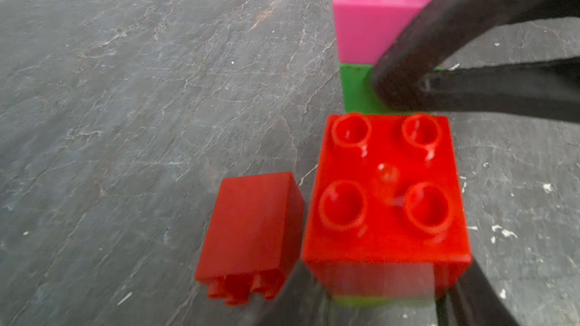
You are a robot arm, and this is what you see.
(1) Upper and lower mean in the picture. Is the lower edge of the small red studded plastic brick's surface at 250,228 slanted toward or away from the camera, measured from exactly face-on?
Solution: toward the camera
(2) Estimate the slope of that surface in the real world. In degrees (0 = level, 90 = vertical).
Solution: 1 degree
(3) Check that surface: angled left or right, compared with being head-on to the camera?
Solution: left
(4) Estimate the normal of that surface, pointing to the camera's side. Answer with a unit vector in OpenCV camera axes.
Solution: x=-0.24, y=-0.49, z=-0.84
